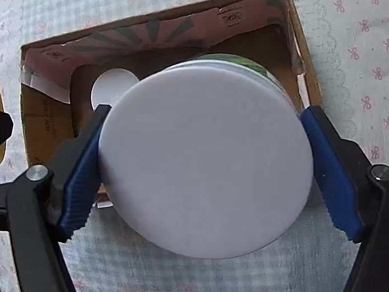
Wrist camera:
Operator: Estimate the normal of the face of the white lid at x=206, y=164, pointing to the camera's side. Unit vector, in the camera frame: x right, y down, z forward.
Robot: [-0.22, 0.27, -0.94]
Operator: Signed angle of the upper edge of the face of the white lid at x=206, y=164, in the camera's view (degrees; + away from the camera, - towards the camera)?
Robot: -19
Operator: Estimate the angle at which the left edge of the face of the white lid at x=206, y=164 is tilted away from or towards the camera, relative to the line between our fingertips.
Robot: away by 10°
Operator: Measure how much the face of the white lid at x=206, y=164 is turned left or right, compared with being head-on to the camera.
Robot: left by 11°
